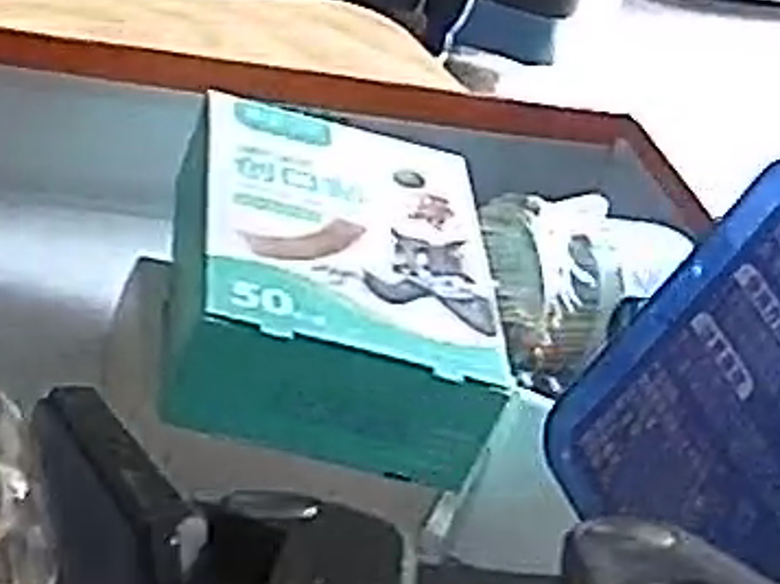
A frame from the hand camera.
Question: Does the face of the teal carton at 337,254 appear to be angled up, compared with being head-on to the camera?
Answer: Yes.

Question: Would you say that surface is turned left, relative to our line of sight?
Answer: No.

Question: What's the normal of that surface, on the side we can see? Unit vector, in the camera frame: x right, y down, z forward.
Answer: (0.34, -0.79, -0.51)

